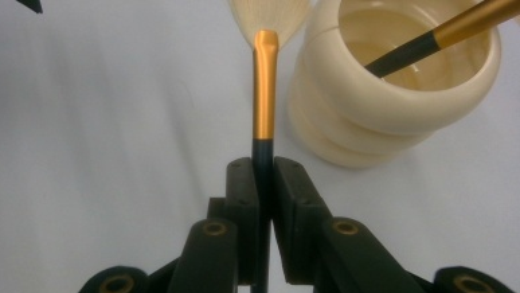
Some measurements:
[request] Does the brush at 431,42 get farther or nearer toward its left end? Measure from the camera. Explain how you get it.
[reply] Ends: left 367,71; right 519,1
Axis, right to left (right, down, forward): (-0.68, 0.25, 0.69)
Result: Farther.
